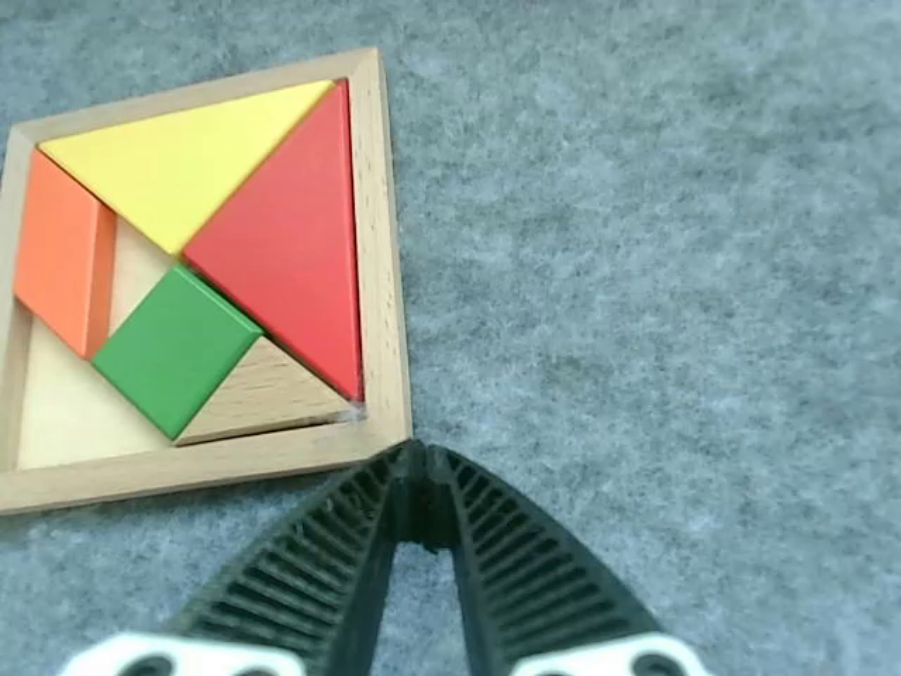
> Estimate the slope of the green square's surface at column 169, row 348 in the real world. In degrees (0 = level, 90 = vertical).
1°
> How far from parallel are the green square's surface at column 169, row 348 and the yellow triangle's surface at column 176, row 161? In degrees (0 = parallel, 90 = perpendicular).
2°
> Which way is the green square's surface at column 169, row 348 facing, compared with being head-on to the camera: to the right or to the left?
To the left
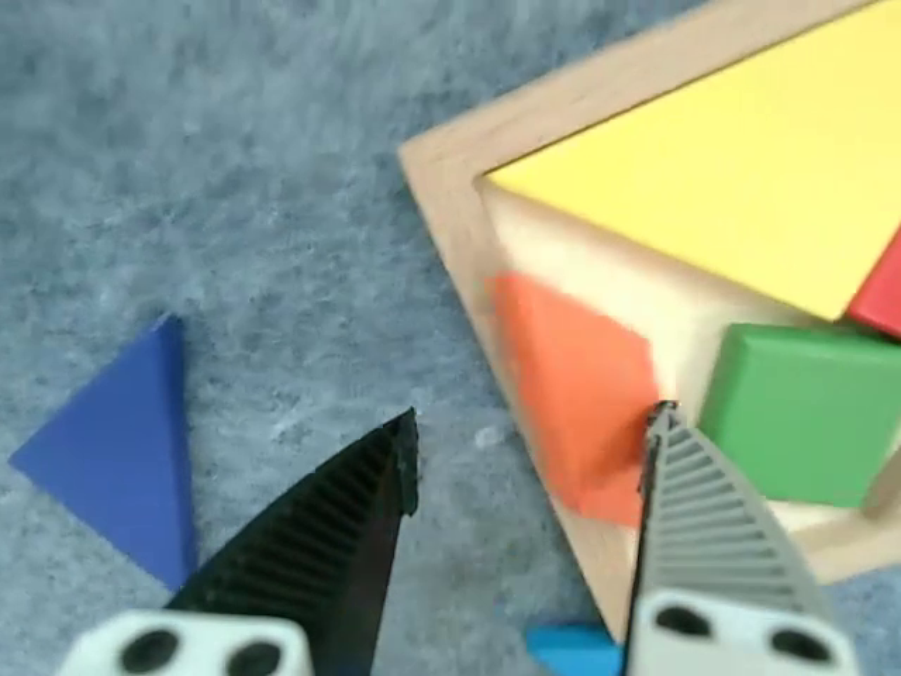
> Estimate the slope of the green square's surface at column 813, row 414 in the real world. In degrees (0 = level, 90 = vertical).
1°
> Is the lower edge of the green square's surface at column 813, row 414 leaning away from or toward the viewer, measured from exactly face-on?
Away from the viewer
